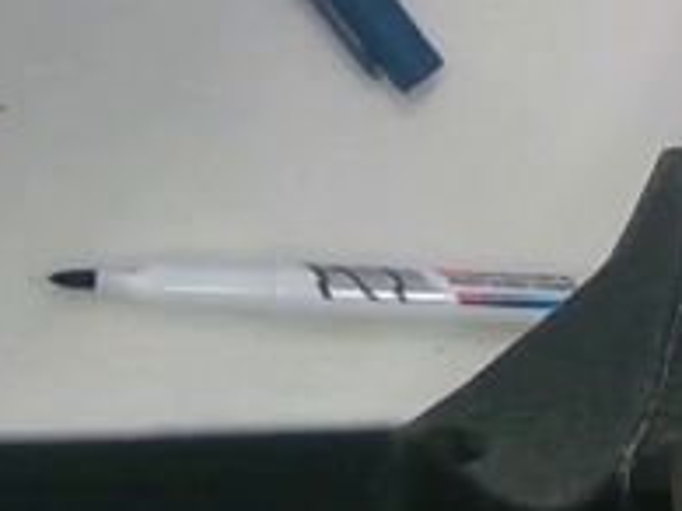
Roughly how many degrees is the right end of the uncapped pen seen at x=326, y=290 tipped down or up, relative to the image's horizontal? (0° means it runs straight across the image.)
2° down
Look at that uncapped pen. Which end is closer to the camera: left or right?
the left end
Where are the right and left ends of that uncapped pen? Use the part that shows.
x=574, y=300 and x=50, y=278
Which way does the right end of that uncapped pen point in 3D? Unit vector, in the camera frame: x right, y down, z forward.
[0.95, 0.09, 0.30]
